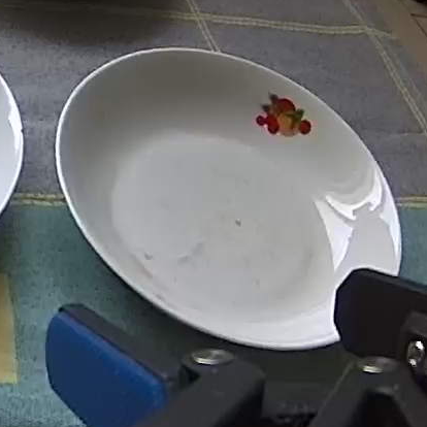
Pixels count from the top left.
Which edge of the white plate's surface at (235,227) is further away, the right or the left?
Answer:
Right
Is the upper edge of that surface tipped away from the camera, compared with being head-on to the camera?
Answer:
Yep
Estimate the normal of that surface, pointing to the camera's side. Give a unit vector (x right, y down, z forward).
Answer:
[0.35, -0.63, -0.69]
